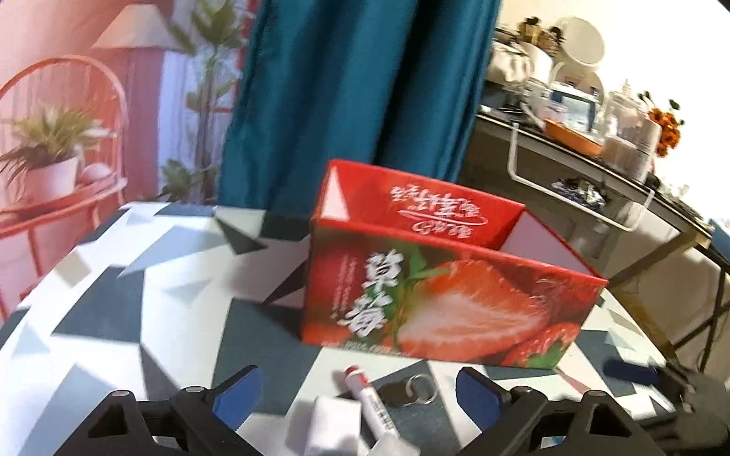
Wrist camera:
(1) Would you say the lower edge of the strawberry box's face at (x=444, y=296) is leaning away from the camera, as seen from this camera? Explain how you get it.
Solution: Normal (right, down, forward): x=0.03, y=0.38, z=-0.92
Result: Yes
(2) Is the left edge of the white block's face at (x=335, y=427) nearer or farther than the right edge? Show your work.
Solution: Normal (right, down, forward): x=0.22, y=-0.89, z=-0.40
Result: Nearer
